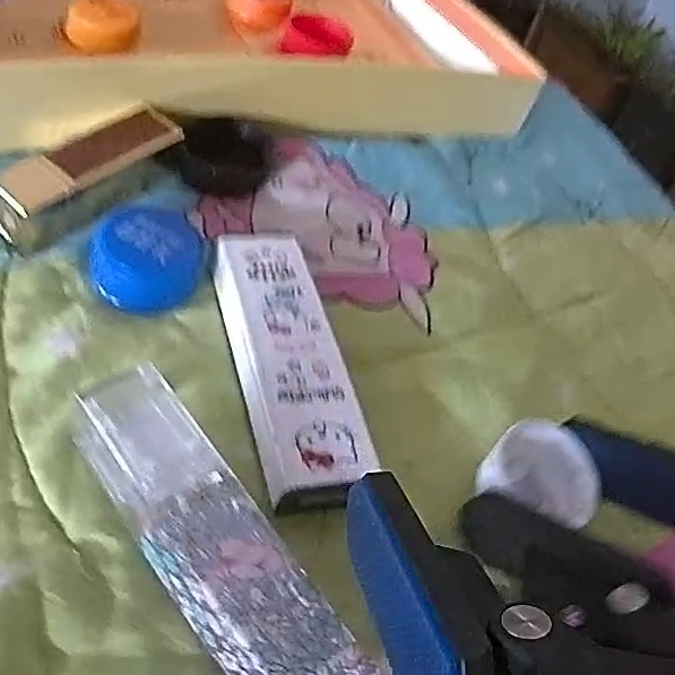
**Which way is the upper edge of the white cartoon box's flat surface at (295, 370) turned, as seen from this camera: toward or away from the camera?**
away

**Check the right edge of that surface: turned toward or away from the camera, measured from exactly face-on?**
away

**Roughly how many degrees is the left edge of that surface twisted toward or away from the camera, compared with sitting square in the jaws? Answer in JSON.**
{"direction": "toward", "degrees": 7}

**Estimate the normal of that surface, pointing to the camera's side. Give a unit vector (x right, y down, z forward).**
(0.31, -0.62, -0.72)

